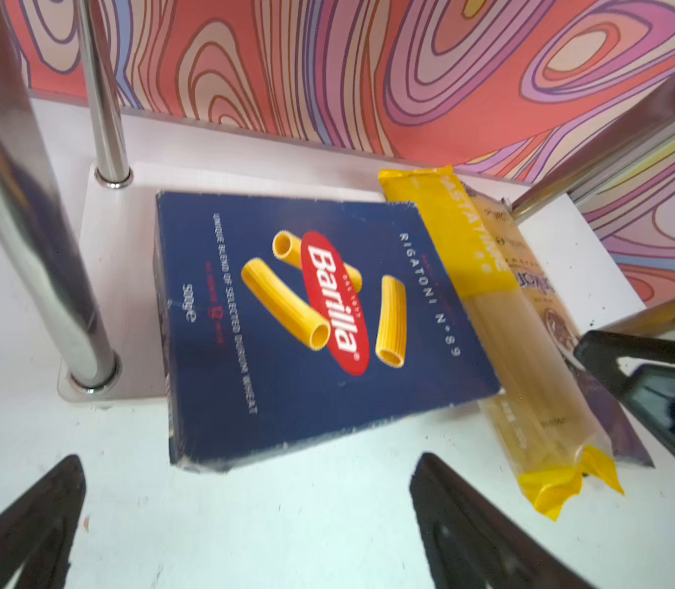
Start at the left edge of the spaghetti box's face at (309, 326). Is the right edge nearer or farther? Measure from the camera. farther
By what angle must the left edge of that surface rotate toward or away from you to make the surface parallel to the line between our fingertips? turn it away from me by 17°
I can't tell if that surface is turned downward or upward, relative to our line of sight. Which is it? up
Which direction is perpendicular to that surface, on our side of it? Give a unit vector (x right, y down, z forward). [0.51, -0.46, -0.73]
